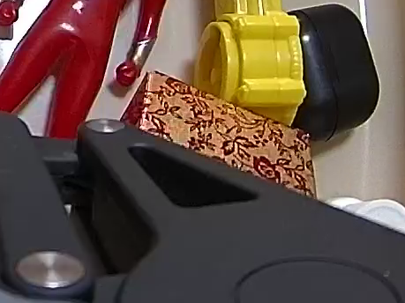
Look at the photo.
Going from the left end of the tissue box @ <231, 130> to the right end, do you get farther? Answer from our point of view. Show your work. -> Ends: right <324, 171>; left <136, 88>
Axis, left to right (right, down, forward): [0.90, 0.42, 0.16]
Result: Yes
